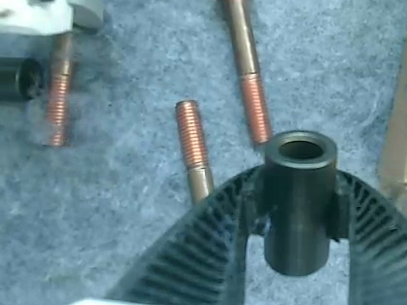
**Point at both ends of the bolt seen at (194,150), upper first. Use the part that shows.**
(183,100) and (204,201)

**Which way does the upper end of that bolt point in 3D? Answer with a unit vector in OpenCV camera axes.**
[-0.21, -0.97, 0.12]

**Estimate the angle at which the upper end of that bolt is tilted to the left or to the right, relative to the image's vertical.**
Left by 12 degrees.

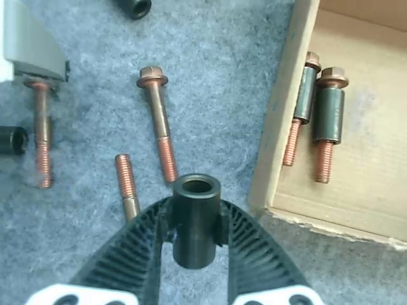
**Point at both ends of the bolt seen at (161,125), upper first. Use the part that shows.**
(149,66) and (172,182)

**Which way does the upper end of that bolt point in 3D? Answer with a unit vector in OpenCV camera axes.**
[-0.20, -0.98, 0.01]

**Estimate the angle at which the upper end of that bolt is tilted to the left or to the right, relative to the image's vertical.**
Left by 11 degrees.

